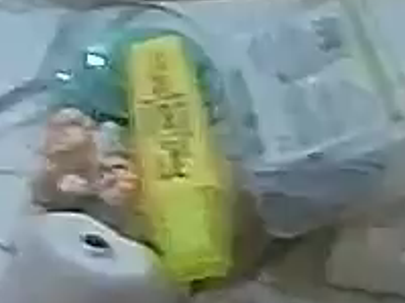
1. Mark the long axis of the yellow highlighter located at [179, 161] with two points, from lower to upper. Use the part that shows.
[203, 286] and [154, 35]
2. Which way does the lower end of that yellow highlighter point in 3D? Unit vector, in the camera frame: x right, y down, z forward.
(0.17, 0.80, -0.58)
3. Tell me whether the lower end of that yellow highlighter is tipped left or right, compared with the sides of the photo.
right
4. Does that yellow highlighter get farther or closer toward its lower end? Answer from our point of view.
closer
